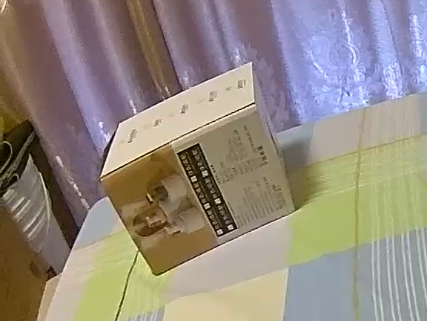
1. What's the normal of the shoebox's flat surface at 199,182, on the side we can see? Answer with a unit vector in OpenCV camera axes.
[0.00, 0.44, -0.90]
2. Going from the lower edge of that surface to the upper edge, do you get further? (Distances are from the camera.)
no
